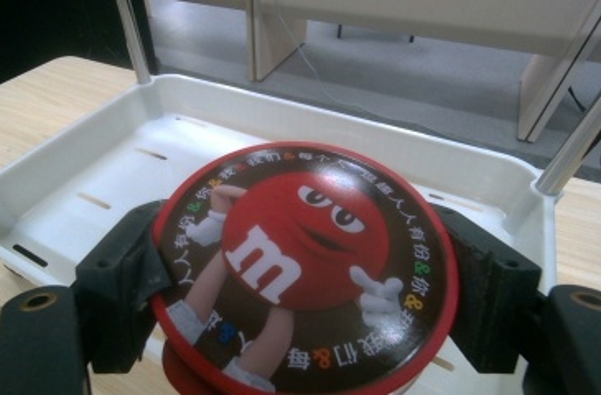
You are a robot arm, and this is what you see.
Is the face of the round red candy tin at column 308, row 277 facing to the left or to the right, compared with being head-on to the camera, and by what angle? right by 8 deg
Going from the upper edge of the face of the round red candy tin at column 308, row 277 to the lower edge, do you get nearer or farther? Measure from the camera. nearer
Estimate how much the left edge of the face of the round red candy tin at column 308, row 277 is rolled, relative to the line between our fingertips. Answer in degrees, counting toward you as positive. 0
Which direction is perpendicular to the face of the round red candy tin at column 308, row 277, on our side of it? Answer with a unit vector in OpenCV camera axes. [0.10, -0.62, -0.78]
